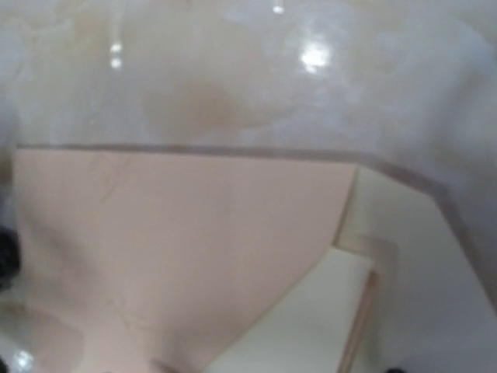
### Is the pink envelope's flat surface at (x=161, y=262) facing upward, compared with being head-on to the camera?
No

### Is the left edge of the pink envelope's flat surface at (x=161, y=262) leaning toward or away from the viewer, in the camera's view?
Away from the viewer

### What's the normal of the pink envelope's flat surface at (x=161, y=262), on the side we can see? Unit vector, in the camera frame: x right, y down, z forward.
[-0.29, 0.13, -0.95]

